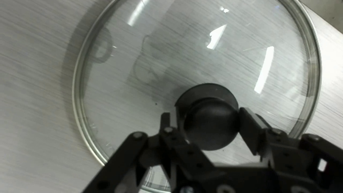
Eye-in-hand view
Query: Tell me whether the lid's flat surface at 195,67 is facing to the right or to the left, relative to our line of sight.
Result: to the right
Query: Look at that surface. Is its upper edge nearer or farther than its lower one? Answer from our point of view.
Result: nearer
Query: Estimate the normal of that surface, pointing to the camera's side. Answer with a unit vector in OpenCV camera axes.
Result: x=0.07, y=0.32, z=-0.94
